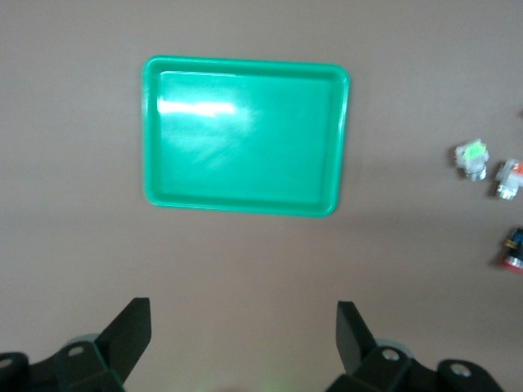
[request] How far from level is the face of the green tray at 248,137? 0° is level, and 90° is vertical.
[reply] 1°
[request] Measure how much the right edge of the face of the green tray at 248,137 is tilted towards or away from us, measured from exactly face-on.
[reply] 4° towards us
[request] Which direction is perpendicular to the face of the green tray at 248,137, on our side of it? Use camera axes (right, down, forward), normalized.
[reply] x=-0.03, y=0.20, z=-0.98
